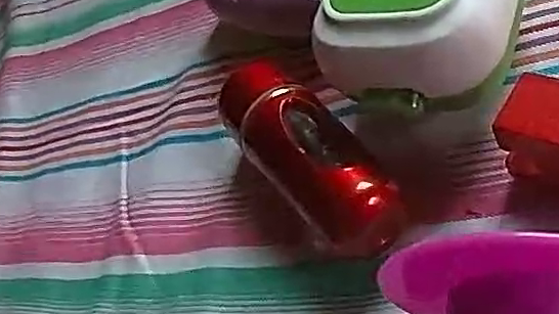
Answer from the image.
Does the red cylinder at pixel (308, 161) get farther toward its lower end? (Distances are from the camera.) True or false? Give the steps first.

Ends: lower (386, 249); upper (233, 71)
Axis, upper to lower (right, down, forward): (0.52, 0.62, -0.58)
Result: False.

